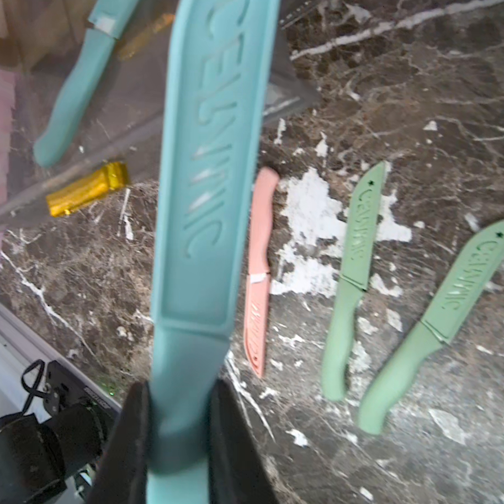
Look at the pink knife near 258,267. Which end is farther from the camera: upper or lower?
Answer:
Lower.
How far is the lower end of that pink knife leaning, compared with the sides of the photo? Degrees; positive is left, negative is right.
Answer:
3
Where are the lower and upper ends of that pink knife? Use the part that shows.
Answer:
252,376 and 264,167
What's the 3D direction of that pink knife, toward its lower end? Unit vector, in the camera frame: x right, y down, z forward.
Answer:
x=-0.07, y=0.97, z=0.23
